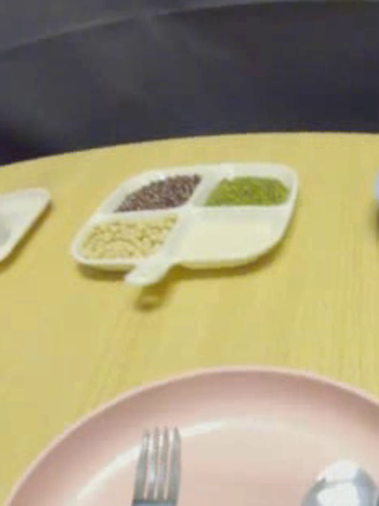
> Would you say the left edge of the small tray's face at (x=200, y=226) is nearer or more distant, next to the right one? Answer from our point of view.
more distant
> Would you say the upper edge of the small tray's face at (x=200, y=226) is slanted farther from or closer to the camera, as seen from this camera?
farther
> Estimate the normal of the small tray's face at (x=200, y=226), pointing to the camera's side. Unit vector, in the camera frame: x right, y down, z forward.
(-0.15, -0.81, -0.57)
